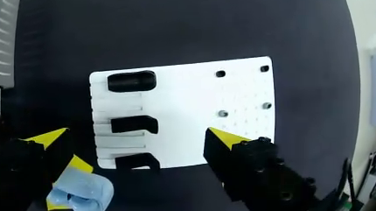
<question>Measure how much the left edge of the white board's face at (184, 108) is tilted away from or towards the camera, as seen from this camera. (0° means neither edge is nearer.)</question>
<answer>7° towards the camera</answer>
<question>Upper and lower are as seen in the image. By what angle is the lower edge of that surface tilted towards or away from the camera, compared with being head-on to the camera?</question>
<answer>7° away from the camera</answer>
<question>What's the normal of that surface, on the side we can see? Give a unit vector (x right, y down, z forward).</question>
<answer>(0.15, 0.10, -0.98)</answer>
